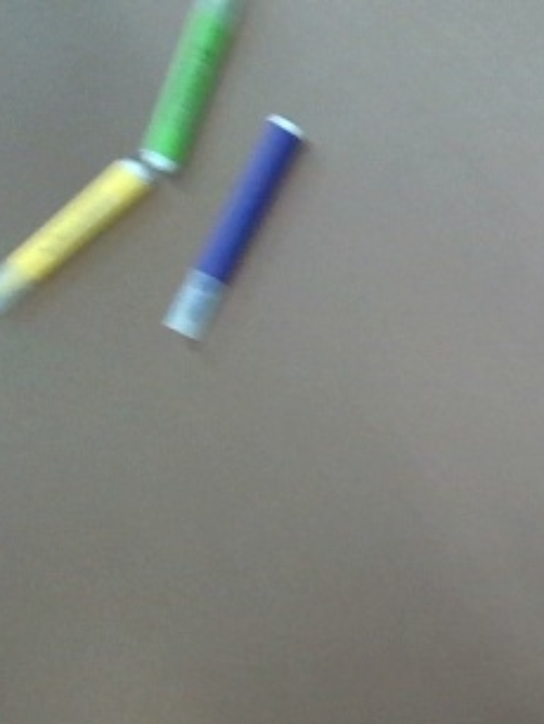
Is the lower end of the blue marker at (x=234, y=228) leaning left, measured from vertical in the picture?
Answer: yes
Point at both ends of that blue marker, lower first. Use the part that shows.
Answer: (x=179, y=334) and (x=290, y=122)
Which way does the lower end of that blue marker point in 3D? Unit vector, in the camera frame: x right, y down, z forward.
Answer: x=-0.45, y=0.89, z=-0.06
